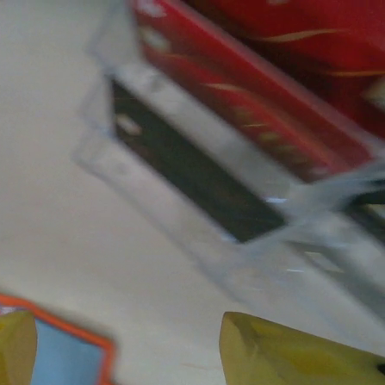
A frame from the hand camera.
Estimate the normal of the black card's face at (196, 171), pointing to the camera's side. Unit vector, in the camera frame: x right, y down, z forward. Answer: x=-0.60, y=0.67, z=-0.44
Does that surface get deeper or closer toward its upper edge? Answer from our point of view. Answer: closer
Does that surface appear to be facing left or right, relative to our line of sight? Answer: left
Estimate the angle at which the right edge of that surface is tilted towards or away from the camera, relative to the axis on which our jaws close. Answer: 42° towards
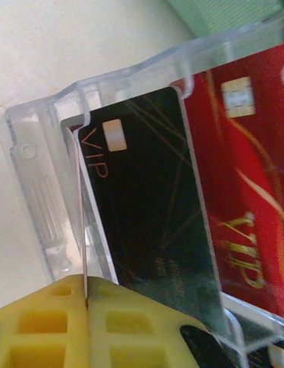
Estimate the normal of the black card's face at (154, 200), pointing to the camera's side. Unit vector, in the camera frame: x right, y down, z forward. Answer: x=-0.59, y=0.32, z=-0.74
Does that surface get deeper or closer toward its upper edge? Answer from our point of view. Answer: closer
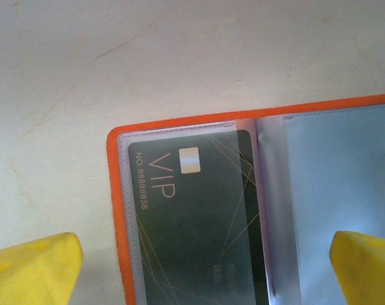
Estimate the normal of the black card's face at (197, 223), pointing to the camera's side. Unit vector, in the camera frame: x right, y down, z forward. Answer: x=-0.03, y=0.01, z=-1.00
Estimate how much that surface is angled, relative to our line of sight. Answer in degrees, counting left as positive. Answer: 0
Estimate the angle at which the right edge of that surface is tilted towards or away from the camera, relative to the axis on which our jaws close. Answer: 1° away
